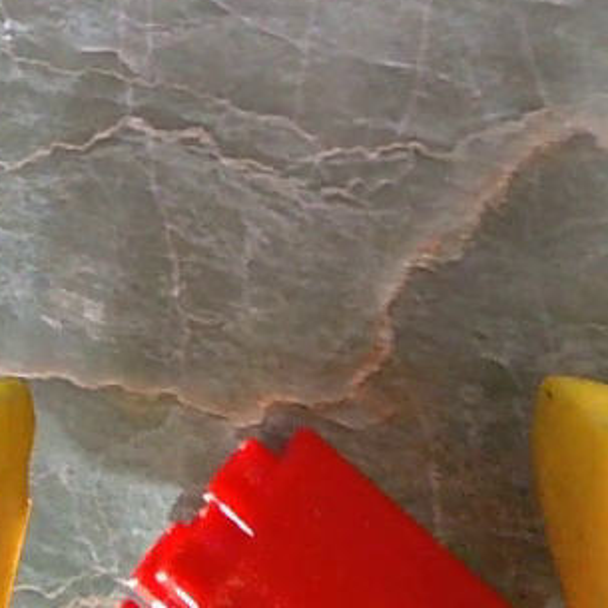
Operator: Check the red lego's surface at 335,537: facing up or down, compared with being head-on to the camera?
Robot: Up
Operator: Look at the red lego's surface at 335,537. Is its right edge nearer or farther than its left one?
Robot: Farther
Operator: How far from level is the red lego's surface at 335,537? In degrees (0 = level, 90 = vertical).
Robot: 43 degrees
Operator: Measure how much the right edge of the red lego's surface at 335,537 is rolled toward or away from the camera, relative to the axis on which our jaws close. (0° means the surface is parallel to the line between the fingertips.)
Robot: Away from the camera by 7 degrees
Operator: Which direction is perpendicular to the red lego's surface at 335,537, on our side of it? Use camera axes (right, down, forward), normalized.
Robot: (0.14, -0.40, -0.91)
